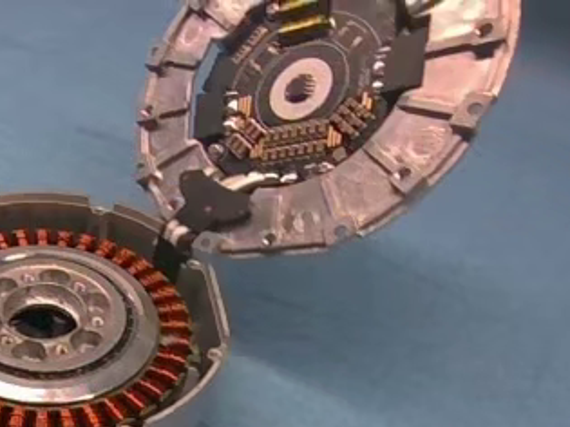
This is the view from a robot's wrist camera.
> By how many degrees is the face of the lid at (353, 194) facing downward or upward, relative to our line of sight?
up by 22°
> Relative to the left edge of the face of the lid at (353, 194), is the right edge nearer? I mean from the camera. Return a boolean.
true
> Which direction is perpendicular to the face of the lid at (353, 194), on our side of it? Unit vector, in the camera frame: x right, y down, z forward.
x=-0.44, y=-0.32, z=-0.84
